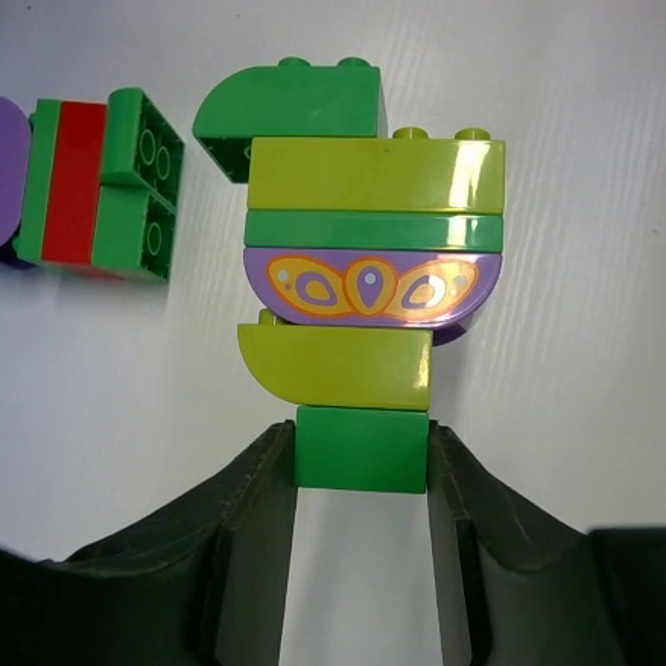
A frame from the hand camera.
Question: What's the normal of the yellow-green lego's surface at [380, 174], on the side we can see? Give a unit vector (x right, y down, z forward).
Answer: x=-0.17, y=-0.15, z=-0.98

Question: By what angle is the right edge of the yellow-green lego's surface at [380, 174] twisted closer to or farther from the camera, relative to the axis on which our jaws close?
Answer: 4° closer.

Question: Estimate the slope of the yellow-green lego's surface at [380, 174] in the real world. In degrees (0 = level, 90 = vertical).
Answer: 5°.

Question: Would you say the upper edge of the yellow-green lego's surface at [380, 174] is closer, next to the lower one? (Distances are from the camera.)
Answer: No.

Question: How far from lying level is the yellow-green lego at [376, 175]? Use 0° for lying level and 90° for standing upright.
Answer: 4°.

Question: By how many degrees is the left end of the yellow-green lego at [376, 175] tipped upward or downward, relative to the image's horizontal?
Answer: 2° down.

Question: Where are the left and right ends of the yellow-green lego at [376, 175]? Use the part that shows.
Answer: [246, 179] and [505, 172]

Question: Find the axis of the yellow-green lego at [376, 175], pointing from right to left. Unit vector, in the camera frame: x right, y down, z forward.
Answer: x=-0.99, y=0.01, z=0.16

